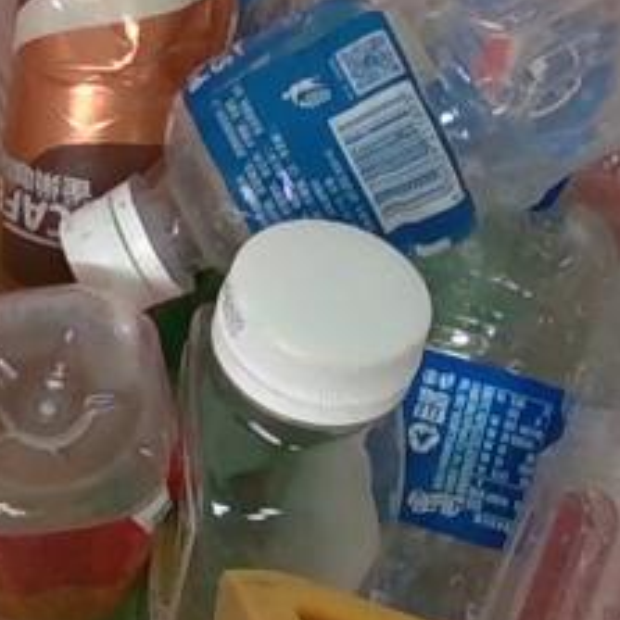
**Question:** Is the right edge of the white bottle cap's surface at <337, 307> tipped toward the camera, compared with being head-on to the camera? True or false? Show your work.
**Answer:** Normal (right, down, forward): [0.22, -0.63, -0.74]
Result: false

